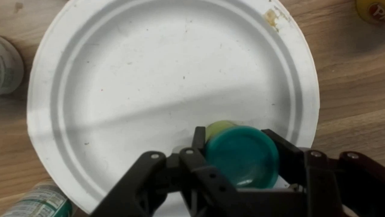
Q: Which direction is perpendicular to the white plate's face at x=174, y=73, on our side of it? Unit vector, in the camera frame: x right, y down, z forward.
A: (0.05, 0.26, -0.96)
